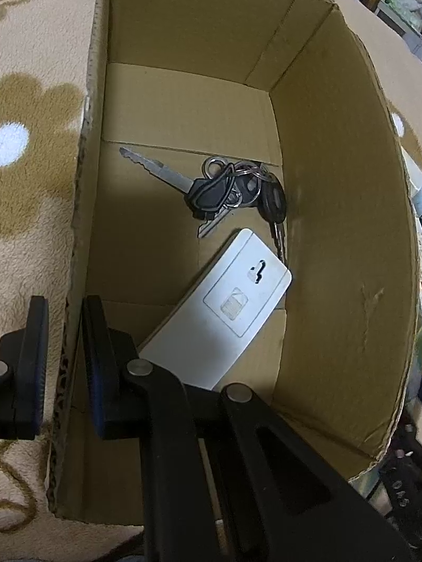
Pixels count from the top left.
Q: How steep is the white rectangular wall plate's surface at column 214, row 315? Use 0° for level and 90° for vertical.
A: 3 degrees
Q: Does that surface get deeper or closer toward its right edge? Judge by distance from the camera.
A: deeper
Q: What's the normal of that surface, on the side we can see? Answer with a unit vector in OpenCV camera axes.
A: x=0.36, y=-0.10, z=-0.93
